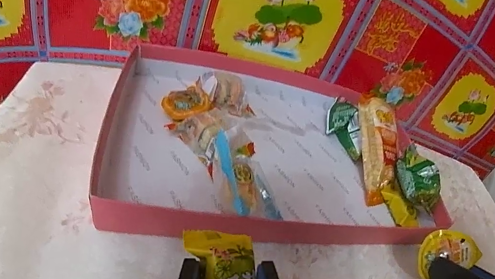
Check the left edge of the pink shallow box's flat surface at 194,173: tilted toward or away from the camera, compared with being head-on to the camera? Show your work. Normal (right, down, forward): [0.32, -0.70, -0.64]
Result: toward
